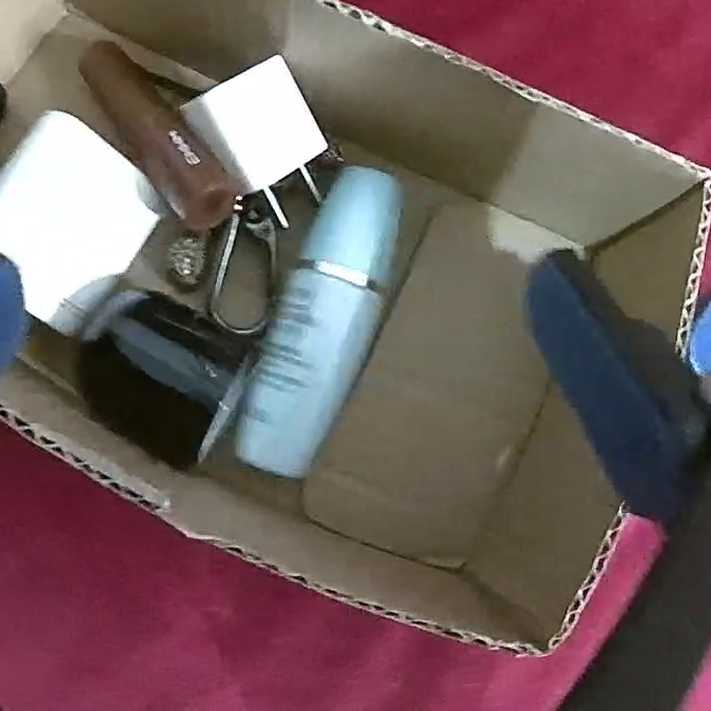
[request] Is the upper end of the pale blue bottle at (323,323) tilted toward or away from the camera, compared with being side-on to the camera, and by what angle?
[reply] away by 6°
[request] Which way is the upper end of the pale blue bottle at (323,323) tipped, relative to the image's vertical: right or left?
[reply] right
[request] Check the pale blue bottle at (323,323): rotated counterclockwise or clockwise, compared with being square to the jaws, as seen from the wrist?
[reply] clockwise
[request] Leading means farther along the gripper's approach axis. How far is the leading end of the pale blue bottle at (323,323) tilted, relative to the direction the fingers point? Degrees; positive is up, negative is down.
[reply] 49
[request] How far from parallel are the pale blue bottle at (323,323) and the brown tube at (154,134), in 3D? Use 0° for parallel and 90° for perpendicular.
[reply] 59°
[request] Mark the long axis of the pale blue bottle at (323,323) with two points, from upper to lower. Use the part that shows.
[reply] (377,170) and (264,472)
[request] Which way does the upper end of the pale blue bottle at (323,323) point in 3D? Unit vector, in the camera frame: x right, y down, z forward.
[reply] [0.32, -0.94, 0.06]
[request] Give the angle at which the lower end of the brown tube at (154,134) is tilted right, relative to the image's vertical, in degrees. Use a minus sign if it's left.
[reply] 36
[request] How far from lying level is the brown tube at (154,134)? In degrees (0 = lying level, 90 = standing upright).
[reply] 11°
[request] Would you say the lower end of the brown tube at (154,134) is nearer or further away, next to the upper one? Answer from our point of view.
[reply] nearer
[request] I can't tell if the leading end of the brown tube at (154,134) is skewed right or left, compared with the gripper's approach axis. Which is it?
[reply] left
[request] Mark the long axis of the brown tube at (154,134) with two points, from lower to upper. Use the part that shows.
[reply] (222,223) and (89,42)
